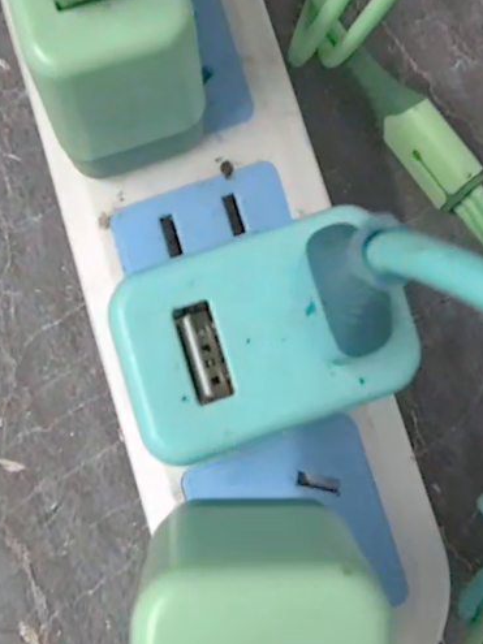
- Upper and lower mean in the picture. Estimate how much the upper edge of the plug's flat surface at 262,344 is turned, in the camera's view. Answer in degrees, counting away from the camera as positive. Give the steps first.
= Normal (right, down, forward): x=0.03, y=-0.08, z=-1.00
Result: 3
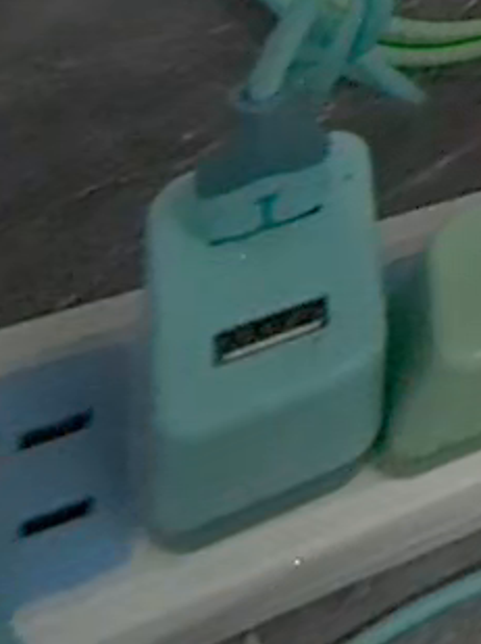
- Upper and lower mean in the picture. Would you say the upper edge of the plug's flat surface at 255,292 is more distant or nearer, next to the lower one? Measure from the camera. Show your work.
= Normal (right, down, forward): x=-0.03, y=-0.35, z=-0.94
Result: more distant
